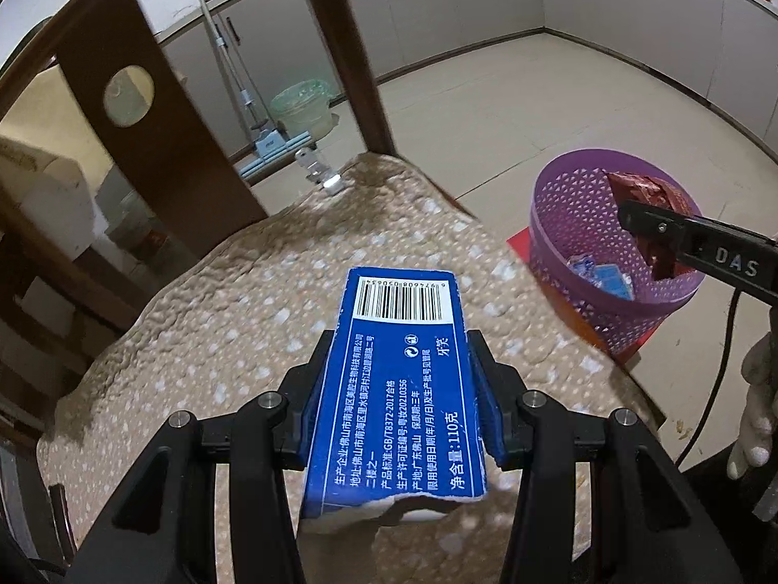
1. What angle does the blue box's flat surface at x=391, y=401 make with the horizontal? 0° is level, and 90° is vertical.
27 degrees.
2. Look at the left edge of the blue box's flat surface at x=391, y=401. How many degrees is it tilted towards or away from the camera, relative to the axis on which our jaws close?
Towards the camera by 3 degrees.
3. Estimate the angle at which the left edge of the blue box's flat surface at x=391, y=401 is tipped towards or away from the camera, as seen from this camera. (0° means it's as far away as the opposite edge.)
Towards the camera by 3 degrees.
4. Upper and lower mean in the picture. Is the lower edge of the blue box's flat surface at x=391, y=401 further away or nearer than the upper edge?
Nearer.
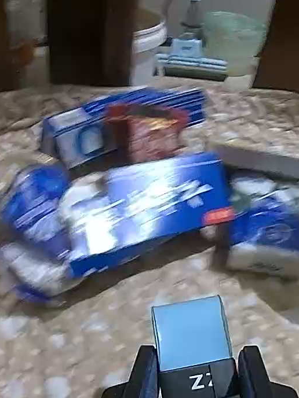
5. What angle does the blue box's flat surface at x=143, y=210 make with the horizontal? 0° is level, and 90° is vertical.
25 degrees.
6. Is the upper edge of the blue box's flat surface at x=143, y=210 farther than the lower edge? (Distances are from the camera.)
Yes.
